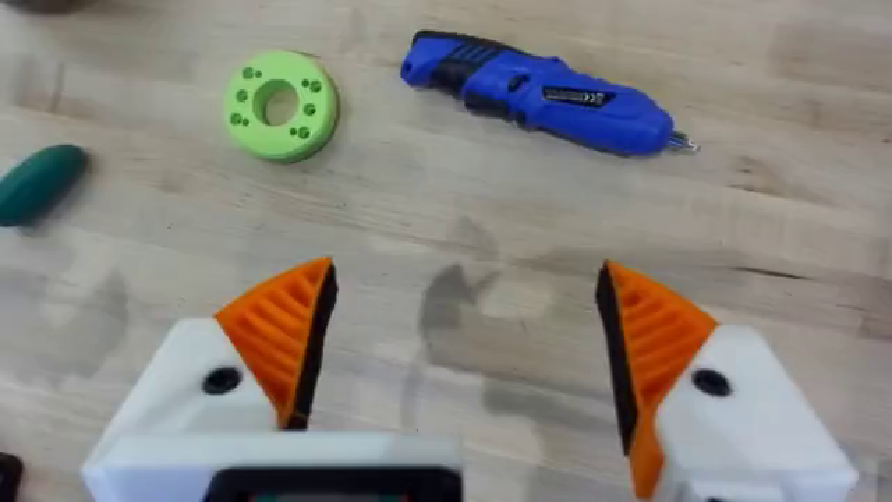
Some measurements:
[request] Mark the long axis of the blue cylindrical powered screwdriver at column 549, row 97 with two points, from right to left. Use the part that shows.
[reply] column 698, row 149 and column 406, row 47
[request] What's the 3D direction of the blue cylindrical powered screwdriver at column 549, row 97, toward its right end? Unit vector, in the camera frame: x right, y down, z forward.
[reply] [0.91, 0.38, -0.16]
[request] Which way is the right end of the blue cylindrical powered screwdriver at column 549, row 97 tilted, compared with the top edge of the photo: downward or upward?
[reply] Downward.
